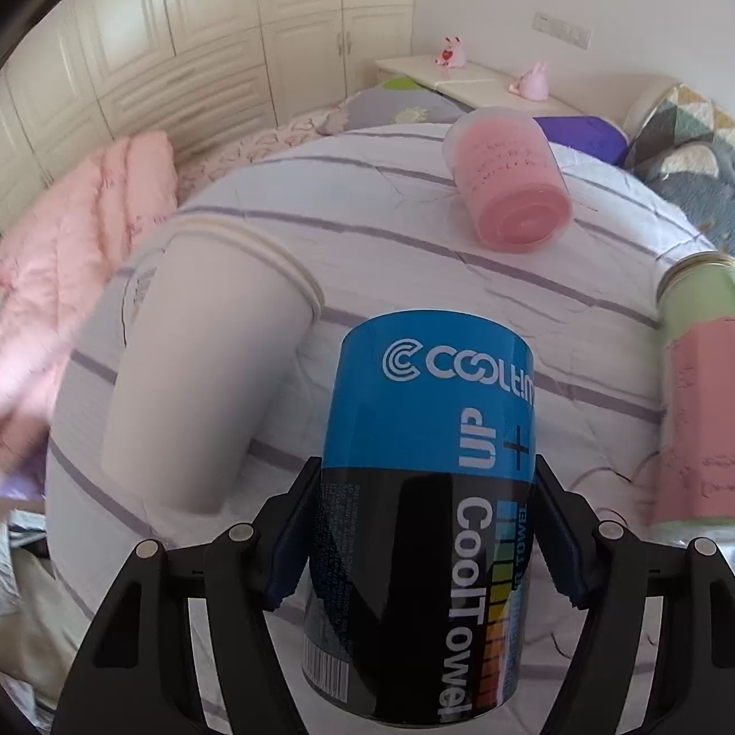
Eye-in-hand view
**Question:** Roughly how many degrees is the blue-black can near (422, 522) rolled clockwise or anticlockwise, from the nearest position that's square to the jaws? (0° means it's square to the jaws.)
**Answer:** Clockwise by 4 degrees.

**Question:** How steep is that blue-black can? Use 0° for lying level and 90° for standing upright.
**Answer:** 4 degrees.

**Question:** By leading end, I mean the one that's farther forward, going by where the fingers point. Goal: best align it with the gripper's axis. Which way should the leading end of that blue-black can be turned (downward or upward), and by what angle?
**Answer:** Turn it downward by 54 degrees.

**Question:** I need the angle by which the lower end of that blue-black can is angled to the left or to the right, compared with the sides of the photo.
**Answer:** To the left by 4 degrees.

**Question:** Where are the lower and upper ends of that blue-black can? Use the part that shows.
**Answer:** (407, 726) and (435, 310)

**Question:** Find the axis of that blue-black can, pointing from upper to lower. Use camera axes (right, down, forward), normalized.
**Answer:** (-0.12, 0.93, -0.35)

